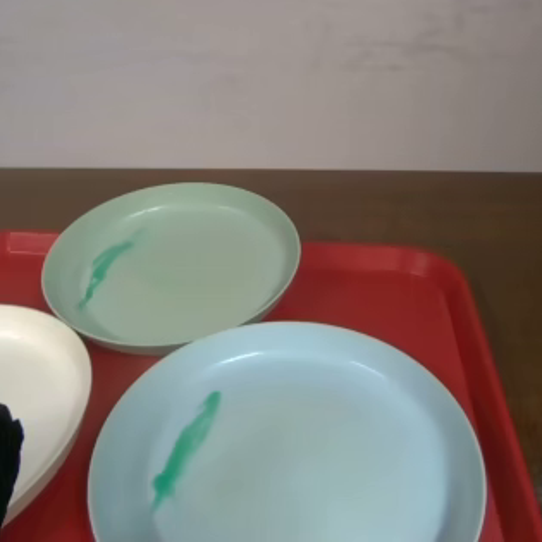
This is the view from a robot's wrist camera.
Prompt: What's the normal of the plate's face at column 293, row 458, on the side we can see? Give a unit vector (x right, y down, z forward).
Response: [-0.03, -0.80, -0.60]

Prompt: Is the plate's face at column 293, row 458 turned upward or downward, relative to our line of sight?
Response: Up

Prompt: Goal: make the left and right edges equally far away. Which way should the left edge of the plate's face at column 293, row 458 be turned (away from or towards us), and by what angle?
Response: 0 degrees

